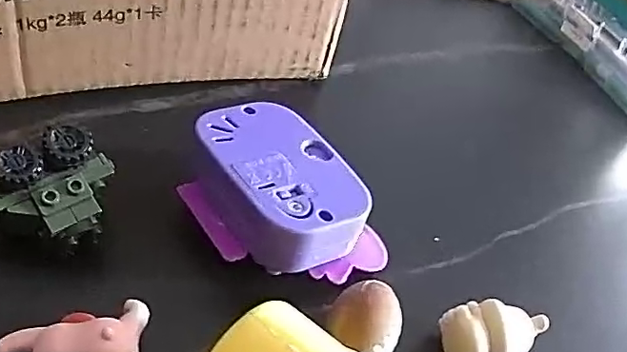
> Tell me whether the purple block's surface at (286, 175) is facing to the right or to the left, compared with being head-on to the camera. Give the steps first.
Normal (right, down, forward): [0.27, -0.73, -0.62]
Result: to the right
